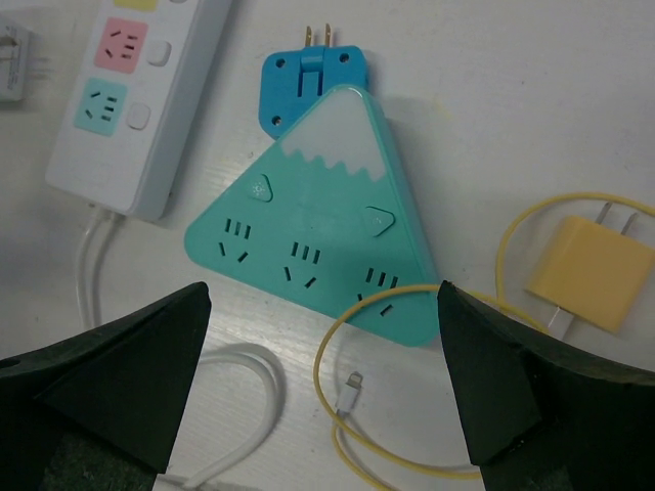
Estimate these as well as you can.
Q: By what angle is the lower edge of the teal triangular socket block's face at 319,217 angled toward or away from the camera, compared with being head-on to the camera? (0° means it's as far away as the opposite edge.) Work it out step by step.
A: Normal (right, down, forward): (-0.34, 0.11, -0.93)
Result: 3 degrees away from the camera.
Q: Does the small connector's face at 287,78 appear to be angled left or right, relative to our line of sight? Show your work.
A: Normal (right, down, forward): (-0.28, -0.08, -0.96)
Result: Left.
